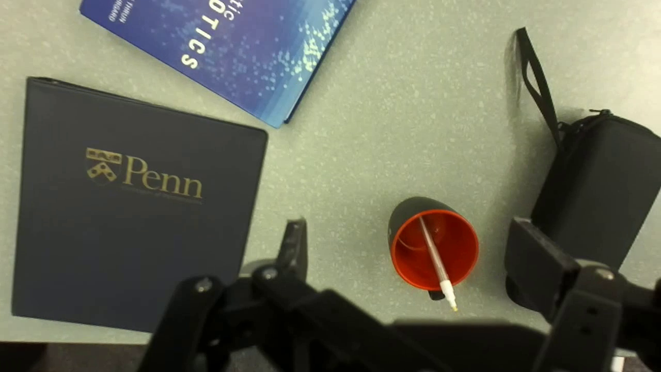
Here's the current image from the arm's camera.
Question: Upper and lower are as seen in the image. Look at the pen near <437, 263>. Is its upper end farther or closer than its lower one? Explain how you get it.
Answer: Ends: upper <420, 217>; lower <455, 311>
Axis, lower to upper (right, down, forward): x=-0.17, y=-0.79, z=0.59
Result: Farther

